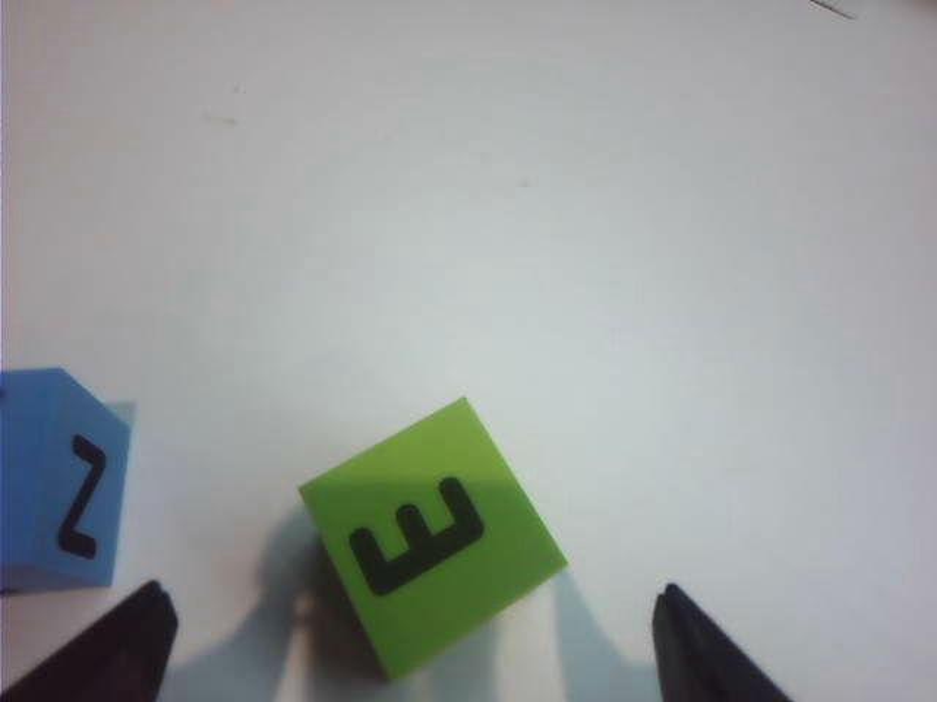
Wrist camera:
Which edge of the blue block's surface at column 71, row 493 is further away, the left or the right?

the right edge

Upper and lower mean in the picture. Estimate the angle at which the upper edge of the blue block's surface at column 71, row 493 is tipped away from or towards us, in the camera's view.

5 degrees away from us

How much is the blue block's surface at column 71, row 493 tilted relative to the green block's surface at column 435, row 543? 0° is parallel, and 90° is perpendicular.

89 degrees

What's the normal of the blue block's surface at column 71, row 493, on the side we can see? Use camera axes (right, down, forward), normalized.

(0.99, -0.07, 0.10)

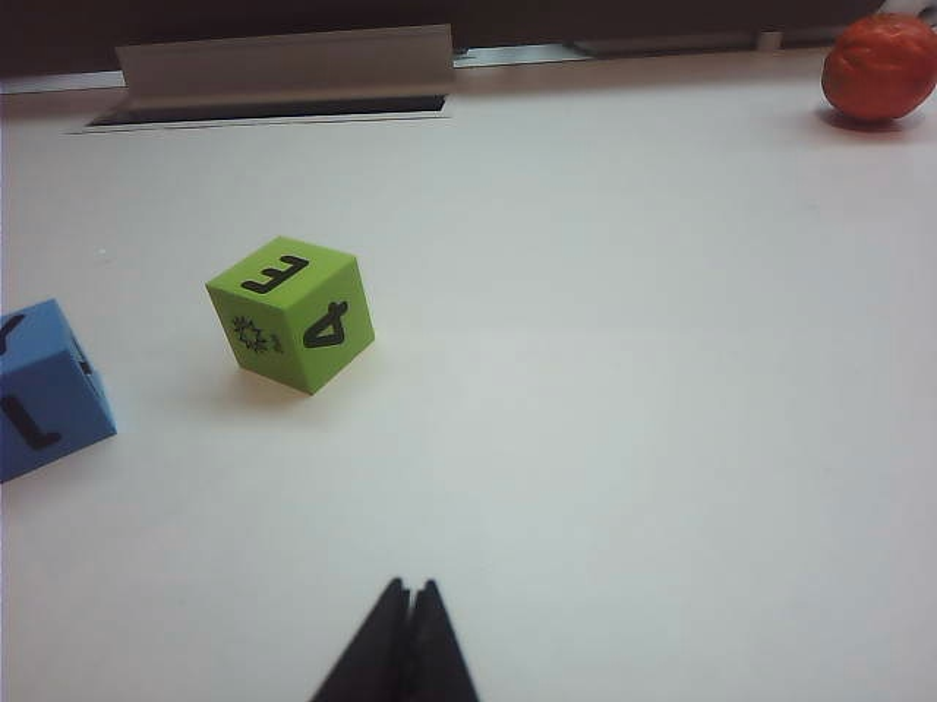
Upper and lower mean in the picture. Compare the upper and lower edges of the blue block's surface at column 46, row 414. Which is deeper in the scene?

the lower edge

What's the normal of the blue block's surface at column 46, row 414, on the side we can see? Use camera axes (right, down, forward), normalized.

(0.54, 0.48, -0.69)

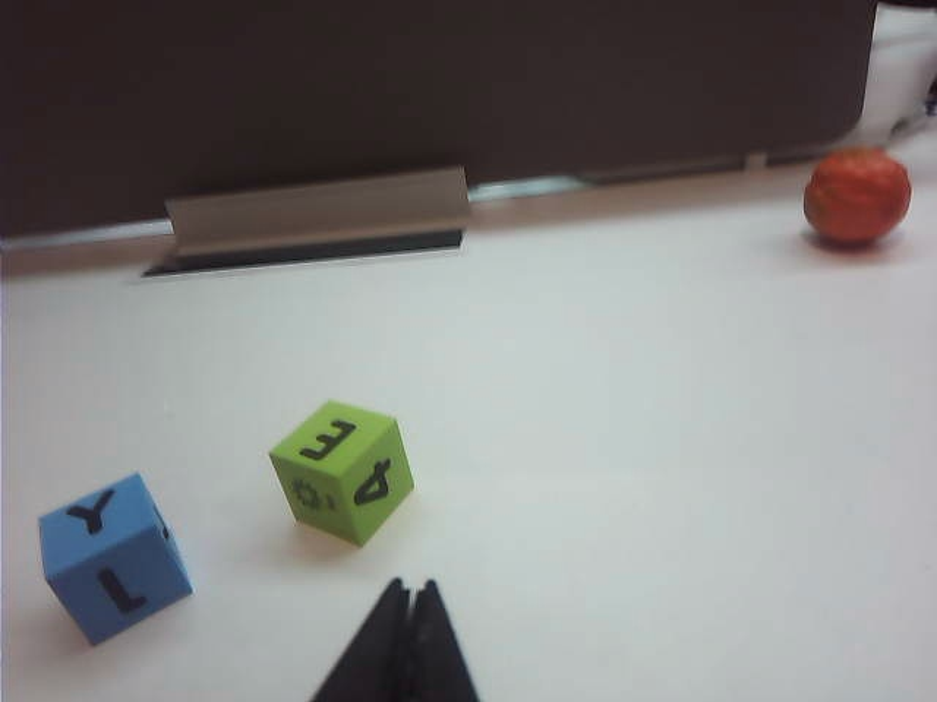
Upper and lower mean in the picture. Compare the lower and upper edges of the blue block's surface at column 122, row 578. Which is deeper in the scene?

the lower edge

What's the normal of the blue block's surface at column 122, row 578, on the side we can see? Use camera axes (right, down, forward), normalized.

(0.55, 0.37, -0.75)

